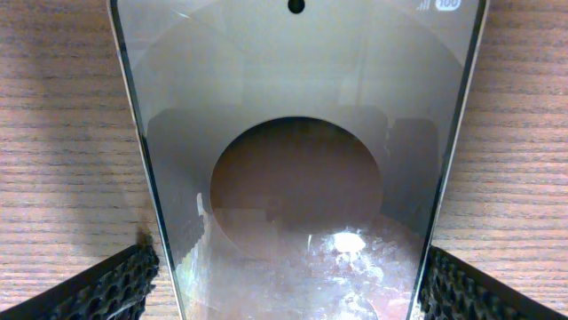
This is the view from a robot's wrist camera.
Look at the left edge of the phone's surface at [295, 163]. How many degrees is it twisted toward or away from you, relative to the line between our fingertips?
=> toward by 1°
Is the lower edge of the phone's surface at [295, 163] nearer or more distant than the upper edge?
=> more distant
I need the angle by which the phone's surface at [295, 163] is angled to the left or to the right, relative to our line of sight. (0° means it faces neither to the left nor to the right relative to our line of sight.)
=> right by 2°
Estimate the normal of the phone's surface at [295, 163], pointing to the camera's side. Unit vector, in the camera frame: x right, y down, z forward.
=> [0.00, 0.38, -0.92]
